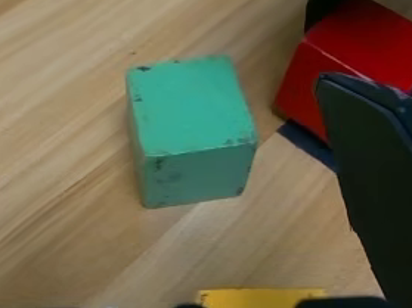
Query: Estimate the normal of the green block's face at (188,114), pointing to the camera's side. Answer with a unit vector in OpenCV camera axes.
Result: (0.10, -0.49, -0.87)
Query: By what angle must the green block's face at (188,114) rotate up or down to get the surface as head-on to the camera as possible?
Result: turn it down by 33°
